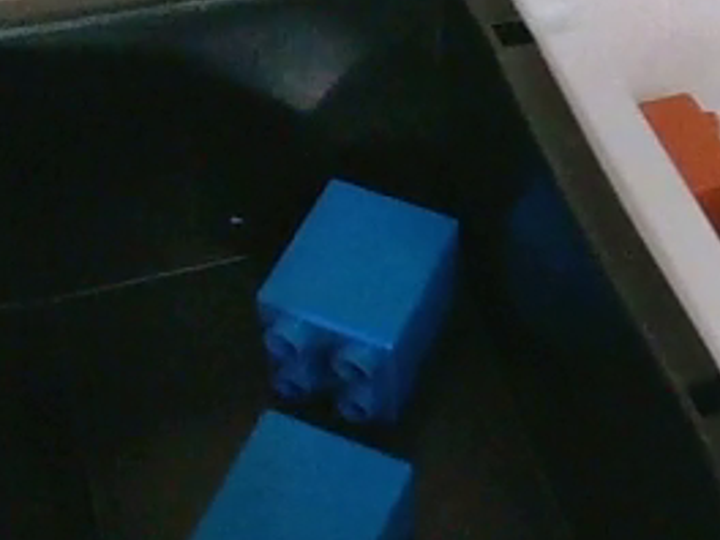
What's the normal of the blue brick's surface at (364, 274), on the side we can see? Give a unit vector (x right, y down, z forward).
[-0.03, -0.62, -0.79]
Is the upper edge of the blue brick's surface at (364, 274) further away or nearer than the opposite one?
Further away
